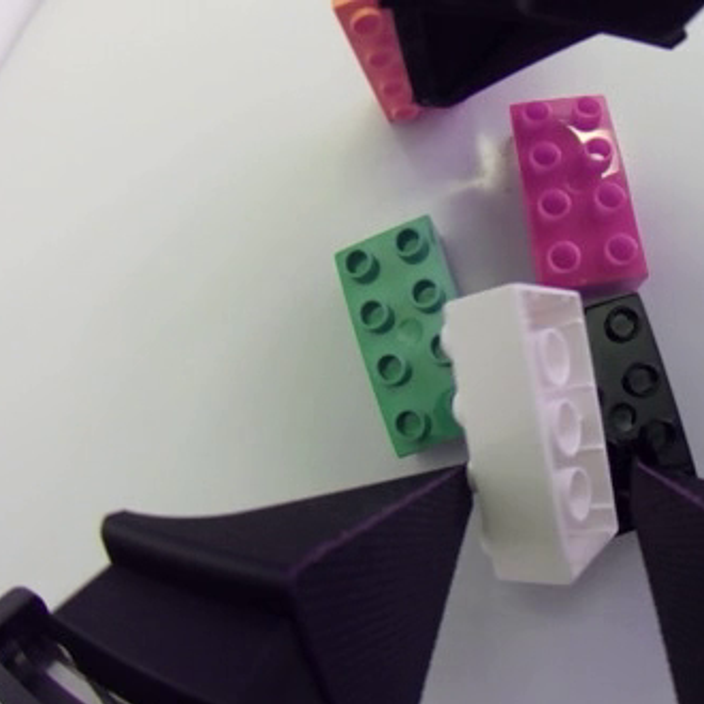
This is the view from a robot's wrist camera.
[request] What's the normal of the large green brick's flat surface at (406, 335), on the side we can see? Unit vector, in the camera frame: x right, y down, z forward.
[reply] (-0.38, -0.12, -0.92)
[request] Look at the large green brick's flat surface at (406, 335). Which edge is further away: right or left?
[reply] the left edge
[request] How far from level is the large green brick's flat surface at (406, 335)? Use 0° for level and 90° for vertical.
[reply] 1°
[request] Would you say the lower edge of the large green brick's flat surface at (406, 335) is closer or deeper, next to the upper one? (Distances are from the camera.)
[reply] closer
